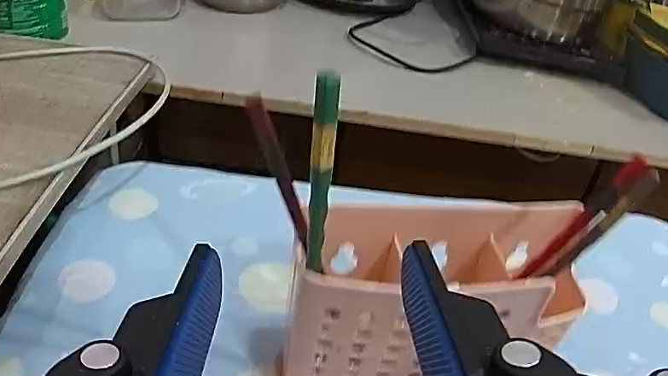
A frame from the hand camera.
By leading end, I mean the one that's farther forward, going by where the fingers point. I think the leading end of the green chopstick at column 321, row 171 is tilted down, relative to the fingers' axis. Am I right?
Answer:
Yes
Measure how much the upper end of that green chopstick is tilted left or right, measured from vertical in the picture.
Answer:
5° right
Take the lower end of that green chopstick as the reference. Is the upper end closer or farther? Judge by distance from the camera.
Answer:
Closer
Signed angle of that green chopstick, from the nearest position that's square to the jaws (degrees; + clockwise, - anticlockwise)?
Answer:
2
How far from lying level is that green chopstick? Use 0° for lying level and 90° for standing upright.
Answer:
83°
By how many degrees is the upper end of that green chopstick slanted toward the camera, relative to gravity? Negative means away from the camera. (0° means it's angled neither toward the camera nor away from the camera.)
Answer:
6
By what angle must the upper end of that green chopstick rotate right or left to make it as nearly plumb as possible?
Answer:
Turn it 3° right
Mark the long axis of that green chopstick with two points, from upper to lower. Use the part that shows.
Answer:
column 329, row 70 and column 312, row 272
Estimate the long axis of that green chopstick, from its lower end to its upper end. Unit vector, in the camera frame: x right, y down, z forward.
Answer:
[0.08, -0.72, -0.69]
